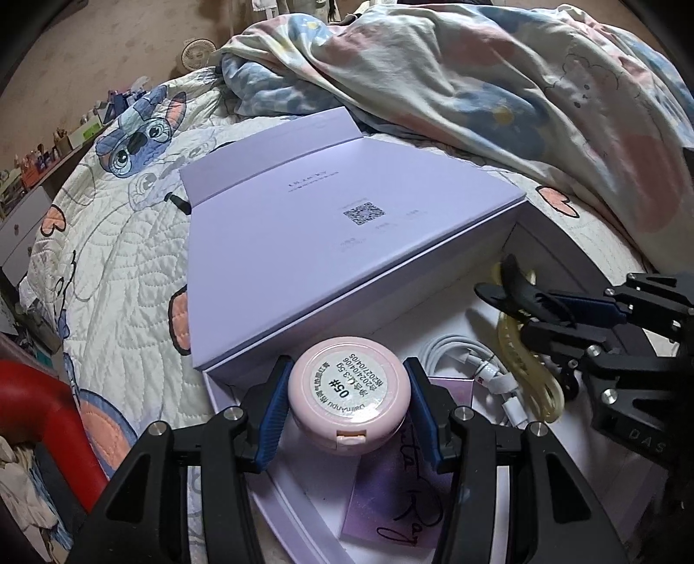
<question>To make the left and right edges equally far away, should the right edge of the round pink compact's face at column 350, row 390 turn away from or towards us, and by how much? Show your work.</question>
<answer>Normal (right, down, forward): x=0.03, y=-0.78, z=-0.63
Result: turn it towards us by 3°</answer>
